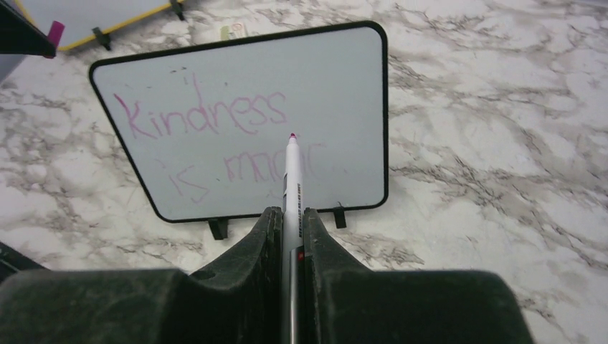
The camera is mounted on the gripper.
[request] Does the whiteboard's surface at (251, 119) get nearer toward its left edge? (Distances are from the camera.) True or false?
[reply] false
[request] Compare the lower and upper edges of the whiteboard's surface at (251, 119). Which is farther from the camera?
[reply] lower
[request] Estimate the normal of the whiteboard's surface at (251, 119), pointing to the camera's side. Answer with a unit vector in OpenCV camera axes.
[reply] (-0.08, 0.53, -0.85)
